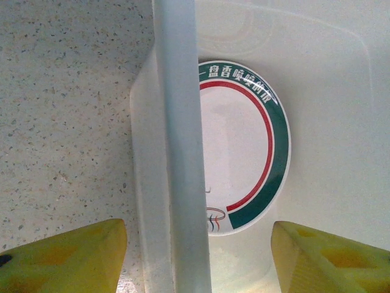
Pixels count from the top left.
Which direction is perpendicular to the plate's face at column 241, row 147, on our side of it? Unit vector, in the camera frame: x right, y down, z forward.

x=0.39, y=0.05, z=-0.92

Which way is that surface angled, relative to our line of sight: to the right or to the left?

to the right

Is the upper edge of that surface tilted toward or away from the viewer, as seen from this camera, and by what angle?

toward the viewer by 4°

